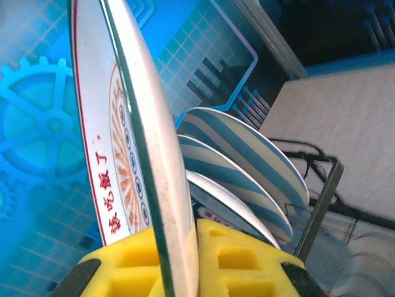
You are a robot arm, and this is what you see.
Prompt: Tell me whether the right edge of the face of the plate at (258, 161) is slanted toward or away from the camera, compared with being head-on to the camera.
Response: toward

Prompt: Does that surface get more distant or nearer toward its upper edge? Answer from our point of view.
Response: nearer

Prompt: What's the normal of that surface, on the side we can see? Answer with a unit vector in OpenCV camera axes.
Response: x=-0.66, y=0.68, z=-0.32

